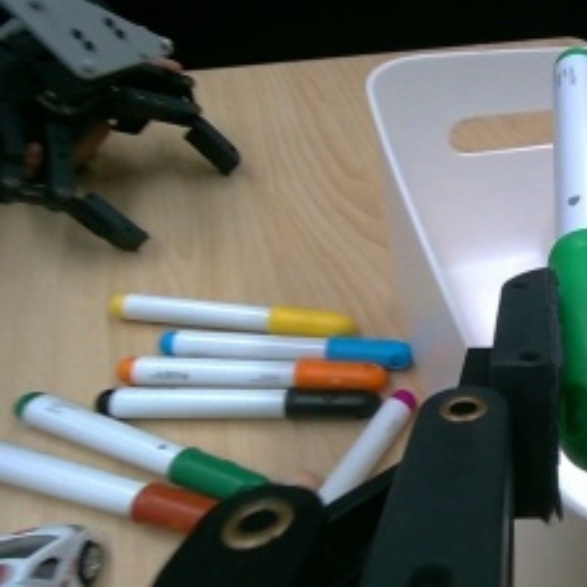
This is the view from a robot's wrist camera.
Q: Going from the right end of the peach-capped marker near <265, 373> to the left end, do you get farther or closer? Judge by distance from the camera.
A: farther
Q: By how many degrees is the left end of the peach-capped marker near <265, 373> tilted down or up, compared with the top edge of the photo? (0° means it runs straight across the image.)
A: 1 deg up
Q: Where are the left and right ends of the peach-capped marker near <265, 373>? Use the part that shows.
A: <117, 370> and <388, 376>
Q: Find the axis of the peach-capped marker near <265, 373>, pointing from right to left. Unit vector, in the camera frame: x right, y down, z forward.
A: x=-0.95, y=-0.05, z=0.30
